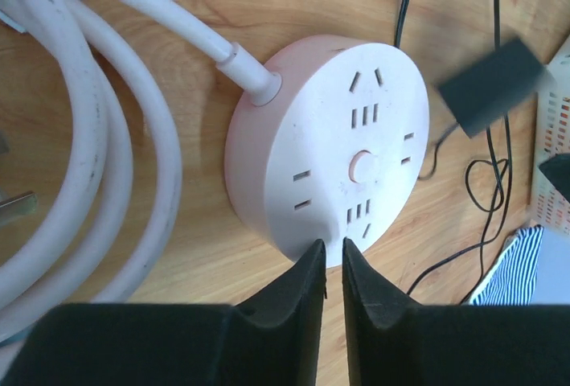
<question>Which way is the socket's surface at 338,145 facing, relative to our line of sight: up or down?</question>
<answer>Down.</answer>
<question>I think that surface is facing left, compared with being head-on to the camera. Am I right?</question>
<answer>No.</answer>
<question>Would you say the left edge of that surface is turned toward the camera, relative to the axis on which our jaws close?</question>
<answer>Yes.</answer>
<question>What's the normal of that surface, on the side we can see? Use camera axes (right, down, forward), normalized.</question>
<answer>x=0.59, y=0.36, z=-0.73</answer>
